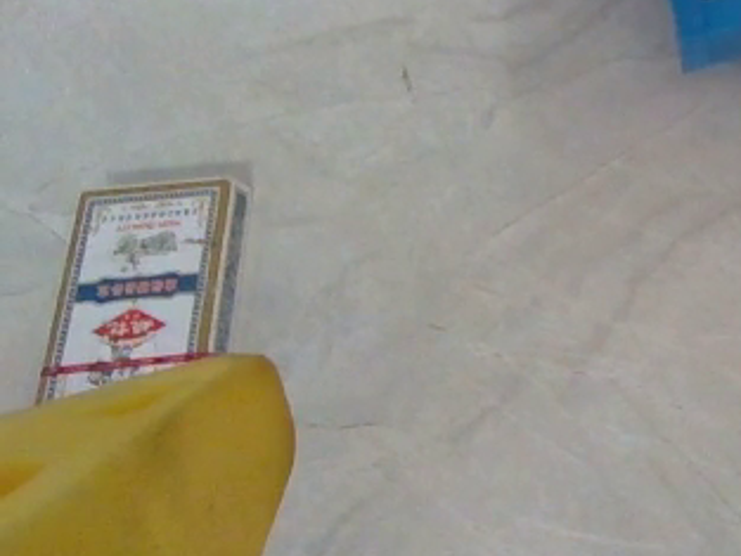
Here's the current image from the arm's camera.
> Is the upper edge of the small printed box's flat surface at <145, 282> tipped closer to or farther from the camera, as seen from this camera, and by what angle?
16° farther
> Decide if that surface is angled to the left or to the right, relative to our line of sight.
left
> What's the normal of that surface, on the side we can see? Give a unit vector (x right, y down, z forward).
x=-0.34, y=-0.22, z=-0.91
